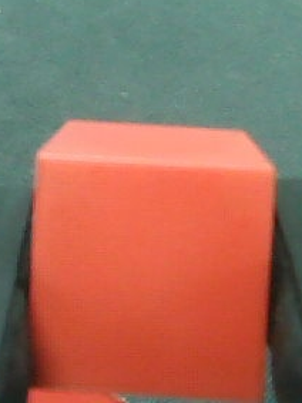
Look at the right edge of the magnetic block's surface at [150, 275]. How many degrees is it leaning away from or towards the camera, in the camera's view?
1 degree away

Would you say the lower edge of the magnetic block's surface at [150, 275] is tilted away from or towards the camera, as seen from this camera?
away

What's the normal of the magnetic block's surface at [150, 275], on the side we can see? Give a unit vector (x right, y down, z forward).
(0.02, 0.42, -0.91)

